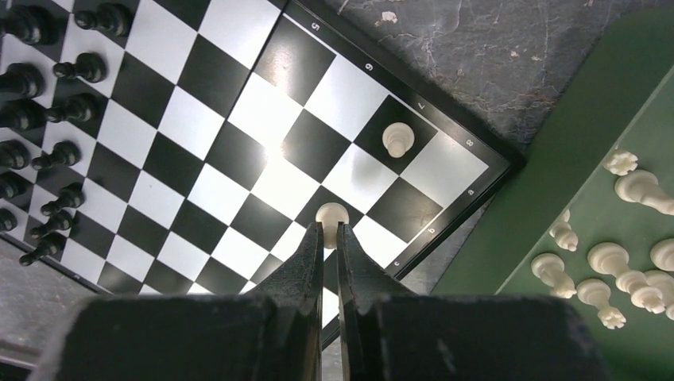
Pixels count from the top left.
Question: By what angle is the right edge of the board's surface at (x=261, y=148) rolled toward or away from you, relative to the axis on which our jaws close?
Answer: toward me by 10°

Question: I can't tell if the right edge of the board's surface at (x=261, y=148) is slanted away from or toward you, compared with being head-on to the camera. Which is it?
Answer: toward me

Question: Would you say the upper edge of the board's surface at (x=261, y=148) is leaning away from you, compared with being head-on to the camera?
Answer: no

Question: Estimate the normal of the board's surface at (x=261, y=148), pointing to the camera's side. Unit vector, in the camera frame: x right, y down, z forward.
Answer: x=-0.16, y=0.43, z=-0.89

